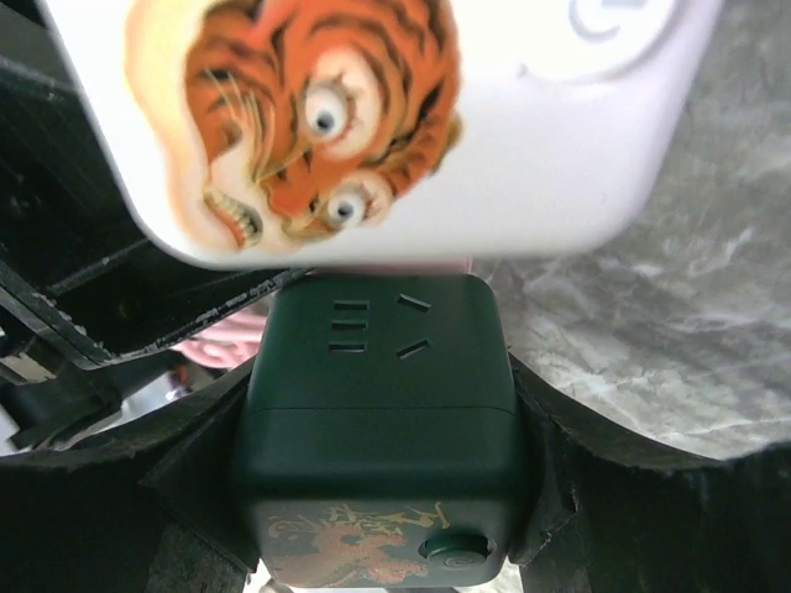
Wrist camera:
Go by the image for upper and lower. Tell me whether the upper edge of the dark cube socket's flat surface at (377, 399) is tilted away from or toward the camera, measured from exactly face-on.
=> Away from the camera.
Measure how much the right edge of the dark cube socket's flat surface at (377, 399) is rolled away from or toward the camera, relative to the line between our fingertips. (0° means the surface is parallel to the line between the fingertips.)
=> Away from the camera by 3 degrees.
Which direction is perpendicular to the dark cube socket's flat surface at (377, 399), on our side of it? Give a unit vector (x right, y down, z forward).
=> x=0.02, y=-0.65, z=-0.76
